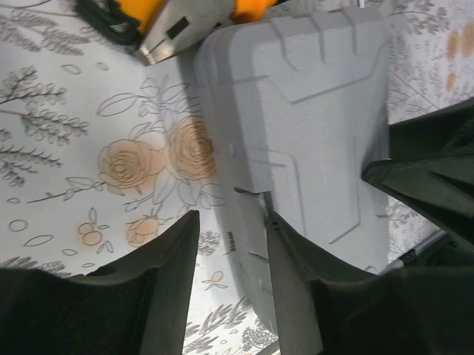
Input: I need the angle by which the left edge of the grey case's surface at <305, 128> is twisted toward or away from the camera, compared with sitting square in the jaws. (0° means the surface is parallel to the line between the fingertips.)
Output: toward by 33 degrees
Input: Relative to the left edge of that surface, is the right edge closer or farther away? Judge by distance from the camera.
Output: farther away
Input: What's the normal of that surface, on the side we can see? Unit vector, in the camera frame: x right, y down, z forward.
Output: [0.54, 0.20, -0.82]
